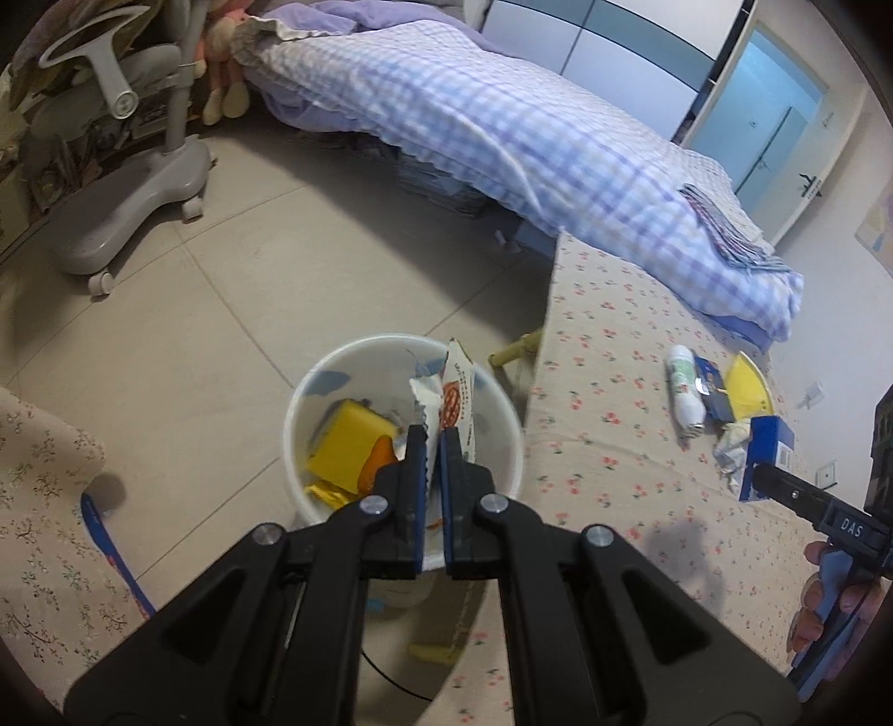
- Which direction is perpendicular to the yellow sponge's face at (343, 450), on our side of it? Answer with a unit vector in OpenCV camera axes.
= (0.13, 0.13, -0.98)
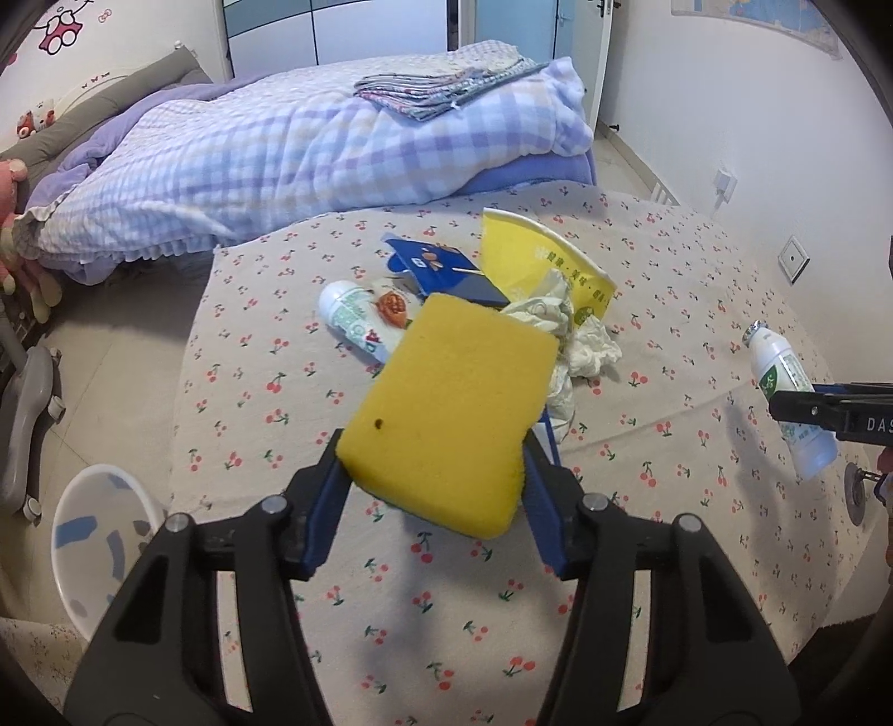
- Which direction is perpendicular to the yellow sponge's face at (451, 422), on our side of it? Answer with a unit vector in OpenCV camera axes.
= (0.09, -0.55, -0.83)
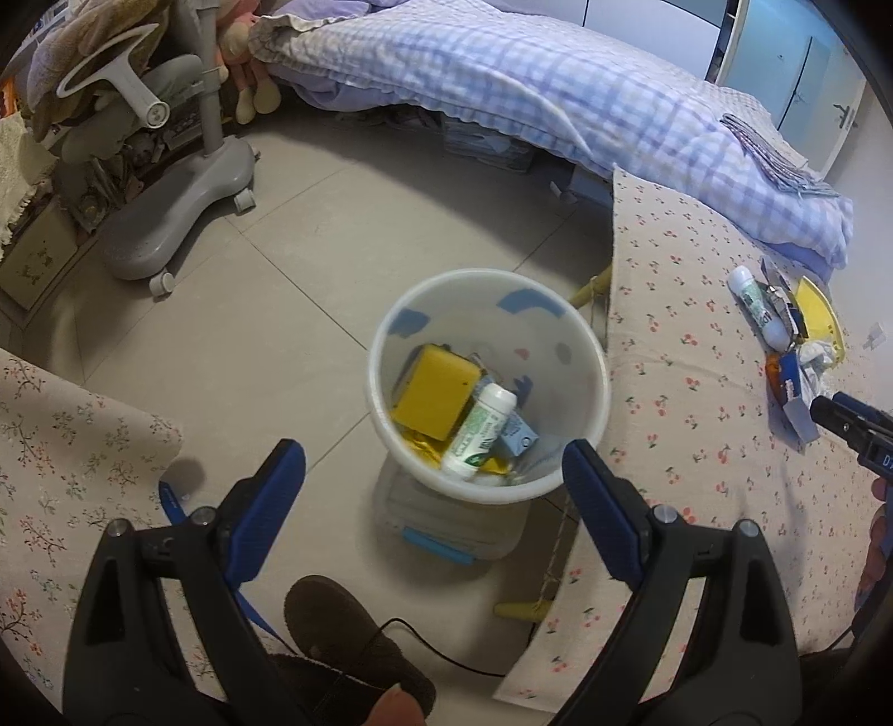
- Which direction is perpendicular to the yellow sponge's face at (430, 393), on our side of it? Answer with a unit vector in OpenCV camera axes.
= (-0.07, 0.23, -0.97)
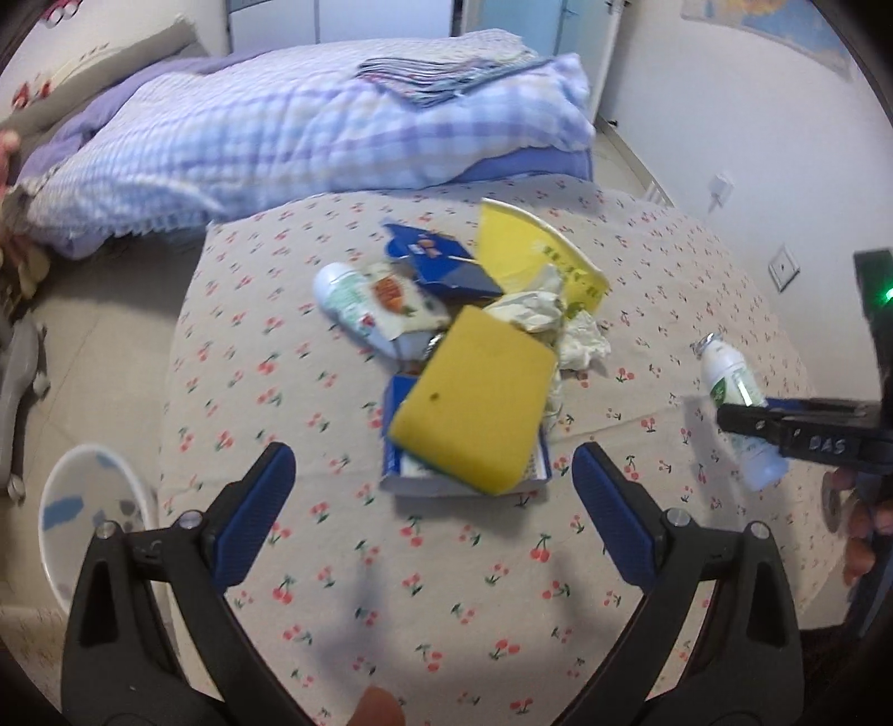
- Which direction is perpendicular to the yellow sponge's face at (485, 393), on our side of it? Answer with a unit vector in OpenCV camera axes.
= (0.35, -0.58, -0.73)
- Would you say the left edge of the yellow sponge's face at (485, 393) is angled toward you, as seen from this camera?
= Yes.
